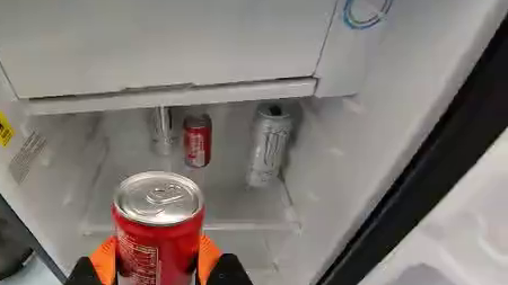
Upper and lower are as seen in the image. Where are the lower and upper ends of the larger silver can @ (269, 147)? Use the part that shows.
(261, 187) and (278, 103)
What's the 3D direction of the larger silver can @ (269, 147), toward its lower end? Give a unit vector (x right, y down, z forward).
x=-0.10, y=0.84, z=0.54
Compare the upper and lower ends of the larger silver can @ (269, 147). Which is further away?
Lower.
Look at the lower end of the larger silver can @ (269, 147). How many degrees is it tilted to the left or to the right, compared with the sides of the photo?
Left by 12°.
